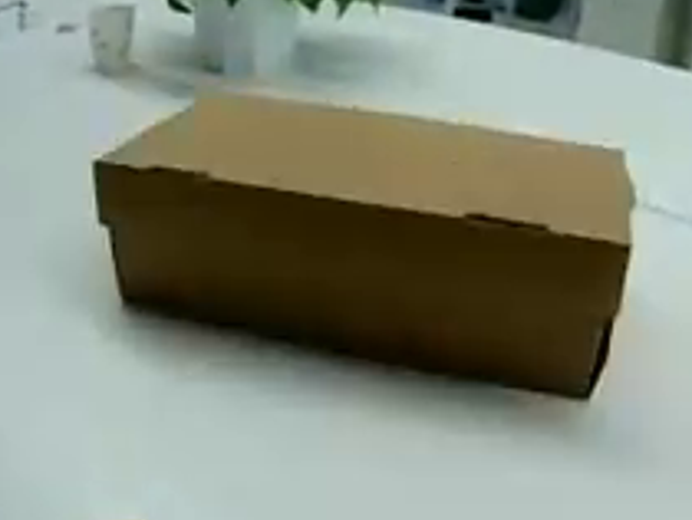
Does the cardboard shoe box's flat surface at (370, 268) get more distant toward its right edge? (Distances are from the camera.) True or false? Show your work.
Normal (right, down, forward): (-0.33, 0.50, -0.80)
Result: False
